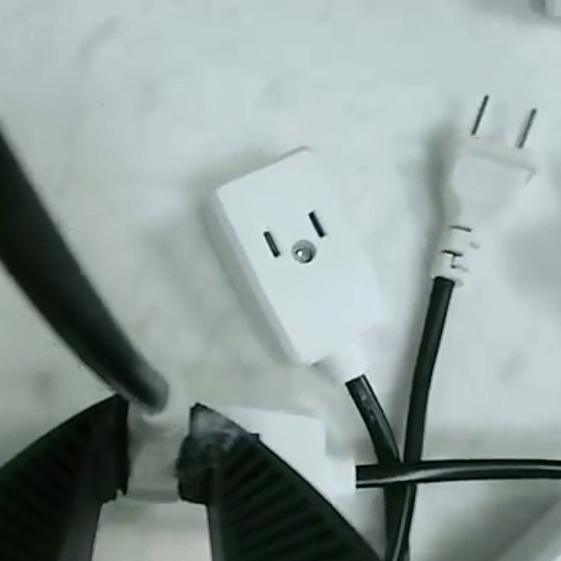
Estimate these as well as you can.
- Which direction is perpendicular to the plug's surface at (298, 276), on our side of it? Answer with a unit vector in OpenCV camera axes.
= x=0.15, y=-0.27, z=-0.95
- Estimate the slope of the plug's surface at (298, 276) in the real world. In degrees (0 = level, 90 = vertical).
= 10 degrees
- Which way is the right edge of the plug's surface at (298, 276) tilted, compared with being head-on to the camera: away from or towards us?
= Away
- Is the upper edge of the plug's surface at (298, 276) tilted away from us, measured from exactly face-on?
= Yes
